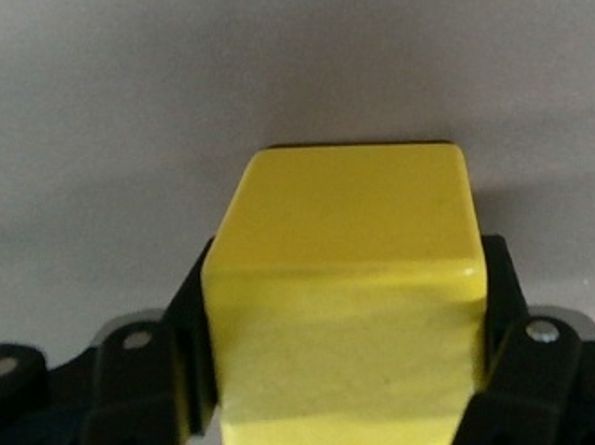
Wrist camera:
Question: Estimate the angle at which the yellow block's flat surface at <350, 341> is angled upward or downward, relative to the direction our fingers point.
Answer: down by 6 deg

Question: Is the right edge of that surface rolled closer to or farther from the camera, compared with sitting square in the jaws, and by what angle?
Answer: 0 deg

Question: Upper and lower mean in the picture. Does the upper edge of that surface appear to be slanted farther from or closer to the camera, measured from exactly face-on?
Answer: closer

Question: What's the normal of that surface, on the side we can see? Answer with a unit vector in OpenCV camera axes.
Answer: x=-0.12, y=0.49, z=-0.86

